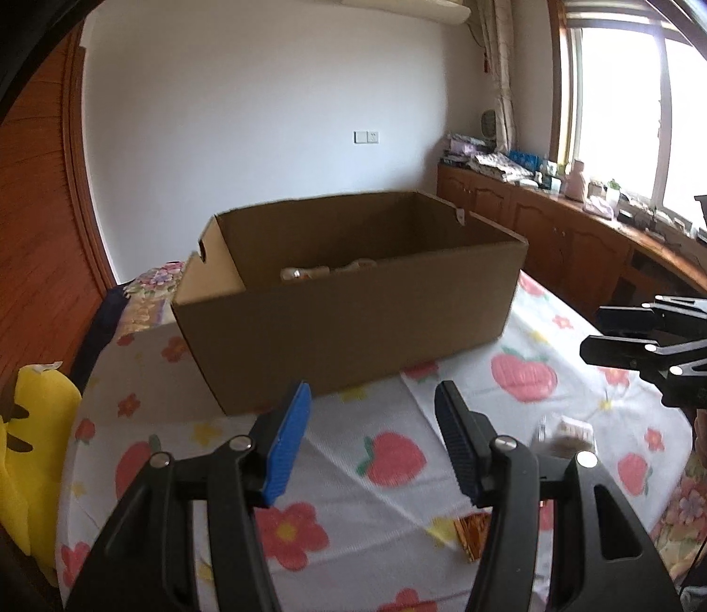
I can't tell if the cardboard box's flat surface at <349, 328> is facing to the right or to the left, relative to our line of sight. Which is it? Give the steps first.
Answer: Normal (right, down, forward): x=0.32, y=0.55, z=-0.77
Result: Right
